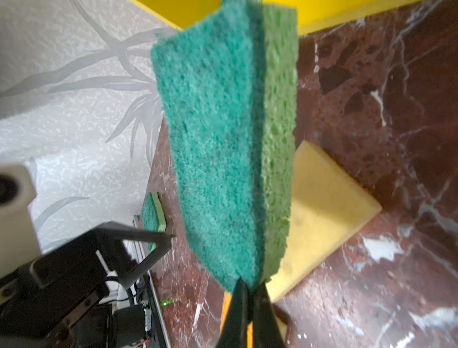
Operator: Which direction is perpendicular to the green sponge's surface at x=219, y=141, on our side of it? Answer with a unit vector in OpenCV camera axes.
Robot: x=-0.81, y=0.26, z=-0.53
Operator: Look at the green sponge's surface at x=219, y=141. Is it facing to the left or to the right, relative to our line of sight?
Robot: to the left
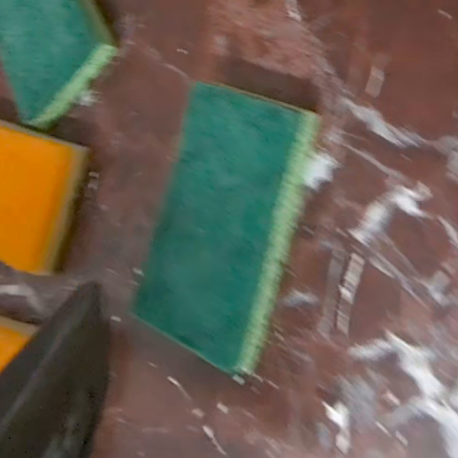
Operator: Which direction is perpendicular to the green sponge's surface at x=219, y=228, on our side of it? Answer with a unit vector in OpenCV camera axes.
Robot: x=-0.58, y=0.00, z=-0.81
